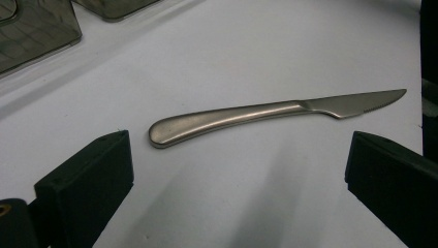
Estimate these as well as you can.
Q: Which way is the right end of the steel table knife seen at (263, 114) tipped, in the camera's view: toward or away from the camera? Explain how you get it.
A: Ends: right (407, 96); left (147, 128)
Axis, left to right (right, down, forward): x=0.95, y=-0.12, z=0.29
Result: Away
